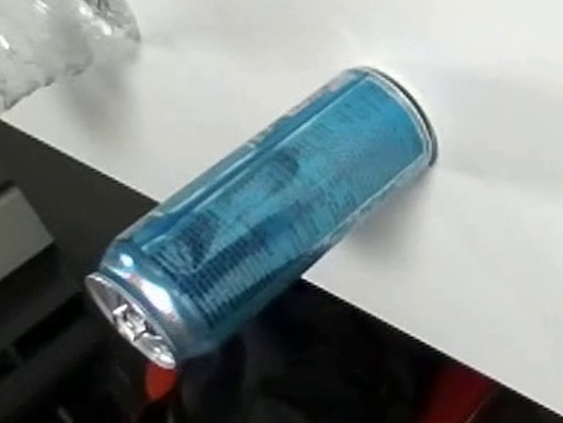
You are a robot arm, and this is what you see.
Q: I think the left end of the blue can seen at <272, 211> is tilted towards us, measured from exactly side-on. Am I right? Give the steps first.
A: Ends: left <126, 339>; right <406, 93>
Axis, right to left (right, down, forward): [-0.69, 0.64, -0.32]
Result: yep
